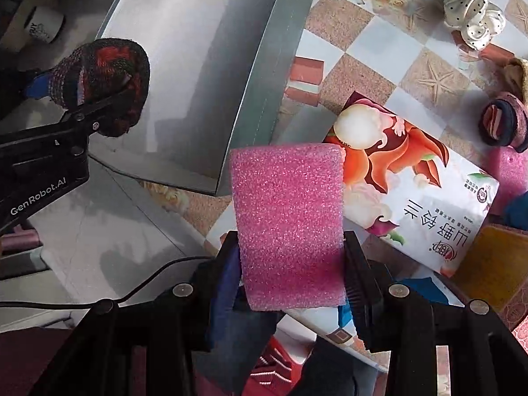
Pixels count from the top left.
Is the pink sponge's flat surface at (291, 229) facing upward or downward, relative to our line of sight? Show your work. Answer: Normal (right, down, forward): [-0.11, 0.15, -0.98]
Result: Down.
